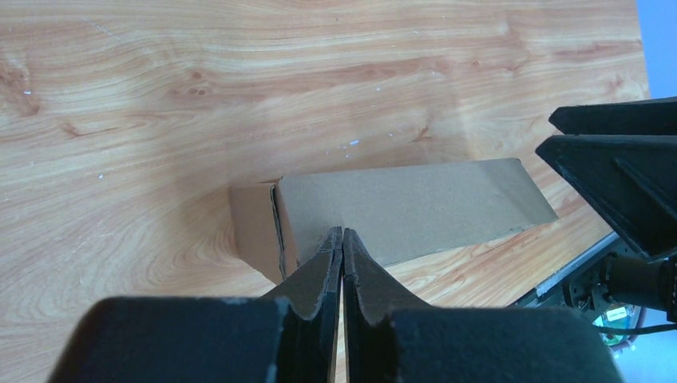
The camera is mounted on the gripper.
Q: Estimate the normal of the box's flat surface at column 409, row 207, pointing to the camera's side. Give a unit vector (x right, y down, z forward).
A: [0.40, -0.38, -0.83]
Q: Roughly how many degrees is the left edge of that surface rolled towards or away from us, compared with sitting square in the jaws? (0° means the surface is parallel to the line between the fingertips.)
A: 24 degrees towards us
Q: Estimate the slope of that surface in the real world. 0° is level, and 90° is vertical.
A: 20 degrees
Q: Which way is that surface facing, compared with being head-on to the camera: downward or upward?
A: upward
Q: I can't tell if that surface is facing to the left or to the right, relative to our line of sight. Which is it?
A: to the right
